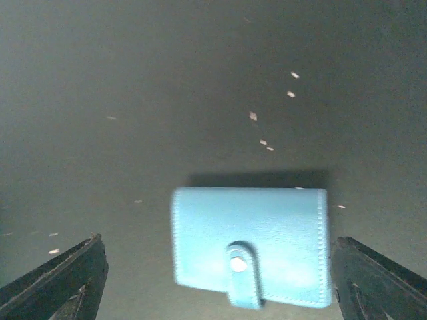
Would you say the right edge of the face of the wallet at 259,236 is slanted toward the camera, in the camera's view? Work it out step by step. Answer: Normal (right, down, forward): x=-0.38, y=-0.05, z=-0.92
Result: Yep
